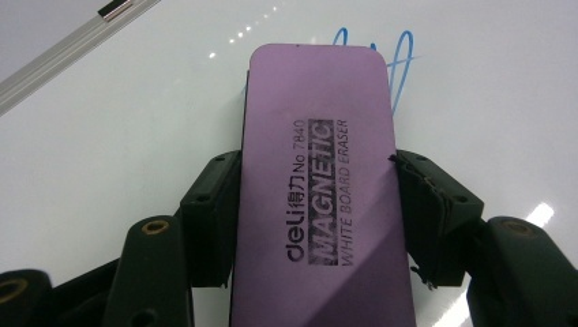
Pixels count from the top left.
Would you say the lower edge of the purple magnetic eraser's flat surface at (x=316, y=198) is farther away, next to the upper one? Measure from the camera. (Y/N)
N
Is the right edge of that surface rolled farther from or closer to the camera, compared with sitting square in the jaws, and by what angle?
1° closer.
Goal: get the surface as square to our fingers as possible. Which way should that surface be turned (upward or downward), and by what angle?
Turn it 38° down.
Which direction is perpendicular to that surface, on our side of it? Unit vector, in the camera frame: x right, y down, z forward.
[-0.01, -0.33, -0.94]
